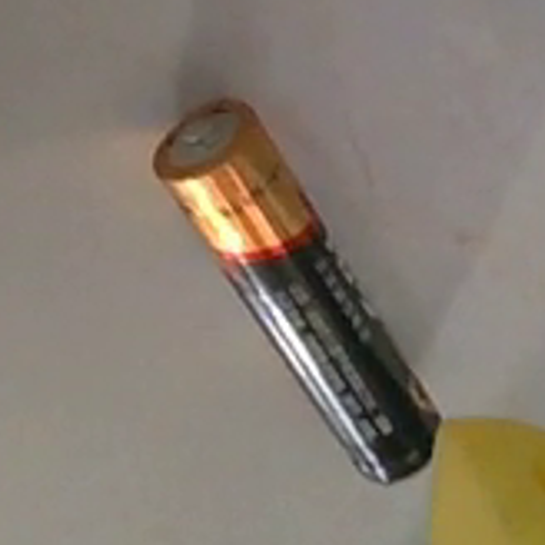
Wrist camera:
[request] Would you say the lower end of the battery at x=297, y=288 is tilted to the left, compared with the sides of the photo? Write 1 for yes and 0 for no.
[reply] 0
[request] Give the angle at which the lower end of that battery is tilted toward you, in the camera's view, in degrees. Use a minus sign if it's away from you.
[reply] -40
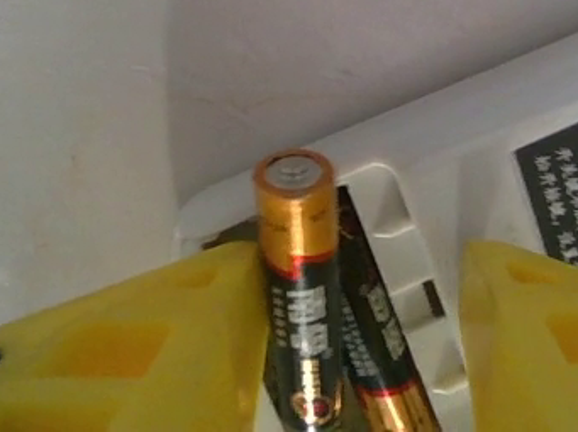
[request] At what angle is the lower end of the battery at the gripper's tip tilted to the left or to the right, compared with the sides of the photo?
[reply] 5 degrees right
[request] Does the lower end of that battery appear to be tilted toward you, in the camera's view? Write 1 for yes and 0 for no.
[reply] 0
